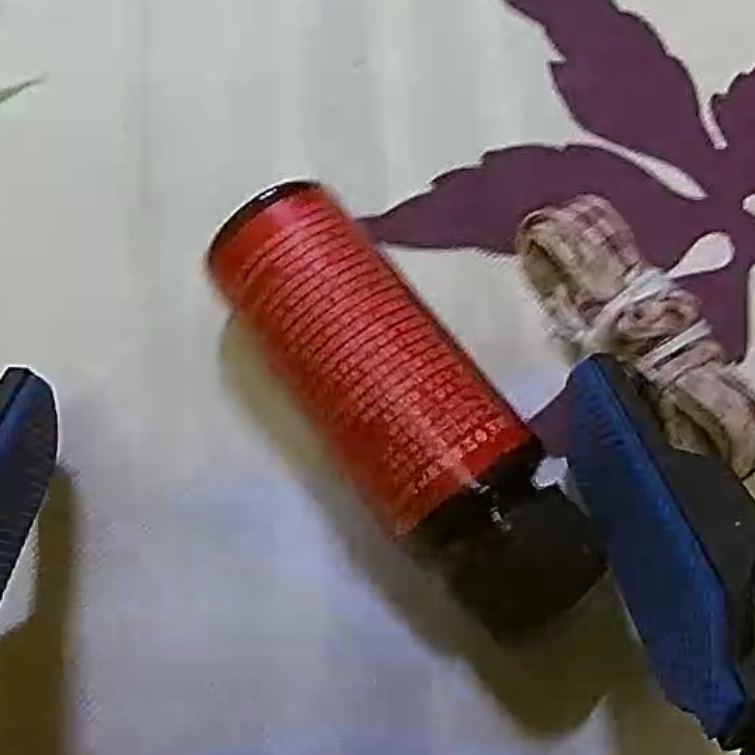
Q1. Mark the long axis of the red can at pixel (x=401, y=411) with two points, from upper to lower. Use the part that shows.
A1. (x=250, y=202) and (x=555, y=617)

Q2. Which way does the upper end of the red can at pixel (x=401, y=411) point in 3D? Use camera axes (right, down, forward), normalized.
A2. [-0.58, -0.80, 0.17]

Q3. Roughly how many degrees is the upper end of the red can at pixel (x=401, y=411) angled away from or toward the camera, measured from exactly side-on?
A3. 8 degrees away.

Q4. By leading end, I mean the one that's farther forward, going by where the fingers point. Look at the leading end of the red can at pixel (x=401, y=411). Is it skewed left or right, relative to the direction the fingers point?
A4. Left.

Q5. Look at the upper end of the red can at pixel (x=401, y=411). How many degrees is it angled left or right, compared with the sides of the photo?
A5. 36 degrees left.

